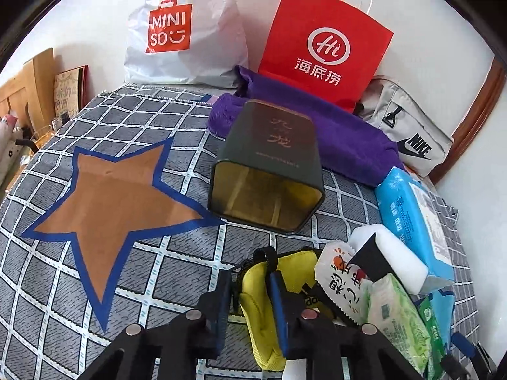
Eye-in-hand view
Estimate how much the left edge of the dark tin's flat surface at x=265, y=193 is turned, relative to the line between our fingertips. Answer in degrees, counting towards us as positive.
-9
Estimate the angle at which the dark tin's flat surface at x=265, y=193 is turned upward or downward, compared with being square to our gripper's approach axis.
41° down.
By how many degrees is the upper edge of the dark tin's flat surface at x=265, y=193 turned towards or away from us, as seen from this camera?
47° towards.
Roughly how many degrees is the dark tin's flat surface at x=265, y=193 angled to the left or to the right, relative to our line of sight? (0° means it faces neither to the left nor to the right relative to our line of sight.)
9° left.
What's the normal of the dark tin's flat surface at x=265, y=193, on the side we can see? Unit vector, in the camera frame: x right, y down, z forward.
x=-0.15, y=0.71, z=-0.69
